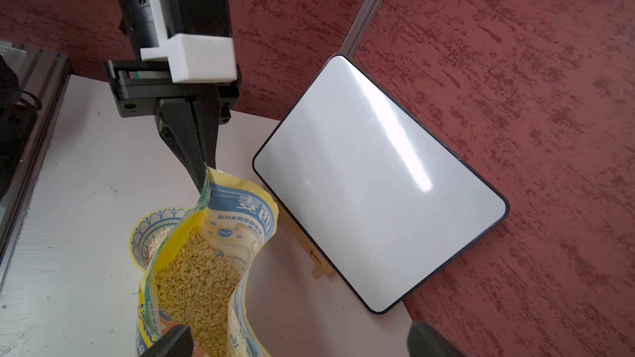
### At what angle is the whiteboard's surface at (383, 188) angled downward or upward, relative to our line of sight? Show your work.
Normal (right, down, forward): x=-0.28, y=-0.05, z=-0.96
Result: 1 degree up.

